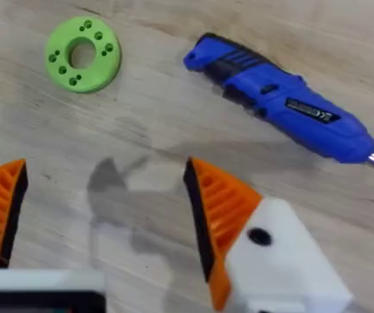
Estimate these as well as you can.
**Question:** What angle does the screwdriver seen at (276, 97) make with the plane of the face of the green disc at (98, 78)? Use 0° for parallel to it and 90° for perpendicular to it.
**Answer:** 8 degrees

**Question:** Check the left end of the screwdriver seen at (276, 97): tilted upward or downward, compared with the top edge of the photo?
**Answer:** Upward

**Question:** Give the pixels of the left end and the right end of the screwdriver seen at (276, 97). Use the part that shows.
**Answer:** (196, 42) and (373, 162)

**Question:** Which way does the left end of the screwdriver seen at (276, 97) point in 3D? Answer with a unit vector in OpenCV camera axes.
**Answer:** x=-0.76, y=-0.64, z=0.07

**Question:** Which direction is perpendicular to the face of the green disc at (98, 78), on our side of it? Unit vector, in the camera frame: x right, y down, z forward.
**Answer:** x=0.09, y=0.00, z=-1.00

